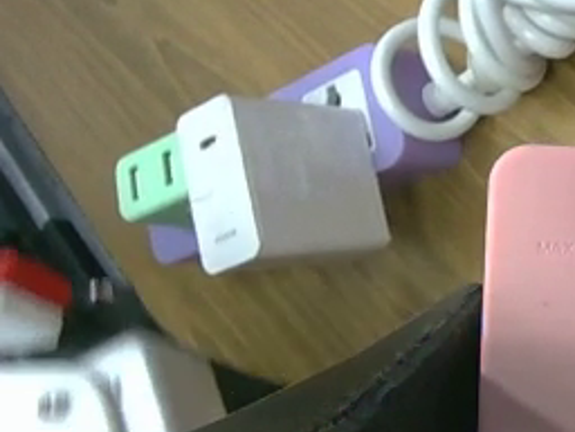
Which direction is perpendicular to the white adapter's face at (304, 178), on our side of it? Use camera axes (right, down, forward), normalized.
[0.60, -0.25, -0.76]

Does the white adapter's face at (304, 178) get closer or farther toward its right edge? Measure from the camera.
farther

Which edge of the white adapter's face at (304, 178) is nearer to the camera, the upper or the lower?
the lower edge

